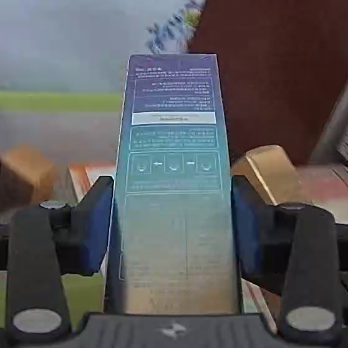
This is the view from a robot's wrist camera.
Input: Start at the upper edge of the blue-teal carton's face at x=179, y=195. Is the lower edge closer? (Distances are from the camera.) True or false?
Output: True.
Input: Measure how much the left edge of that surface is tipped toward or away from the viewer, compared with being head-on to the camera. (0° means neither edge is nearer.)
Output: 0 deg.
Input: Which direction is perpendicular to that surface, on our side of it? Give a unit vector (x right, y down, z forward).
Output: (-0.02, -0.53, -0.85)
